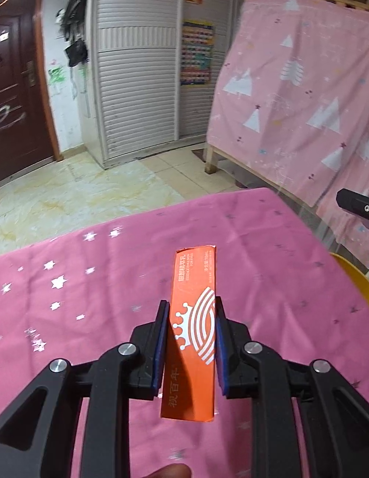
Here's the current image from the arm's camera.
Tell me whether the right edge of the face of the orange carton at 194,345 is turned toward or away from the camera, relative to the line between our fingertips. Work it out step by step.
Normal (right, down, forward): x=-0.31, y=-0.62, z=-0.72
Line between the fingertips: x=1.00, y=0.01, z=-0.01
Result: toward the camera
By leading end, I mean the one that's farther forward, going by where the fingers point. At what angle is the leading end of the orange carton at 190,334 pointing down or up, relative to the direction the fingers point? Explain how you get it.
Ends: upper 194,244; lower 186,421
Axis, lower to upper (right, down, forward): x=0.06, y=-0.77, z=0.64
Fingers: x=0.01, y=-0.21, z=0.98
Result: 38° up
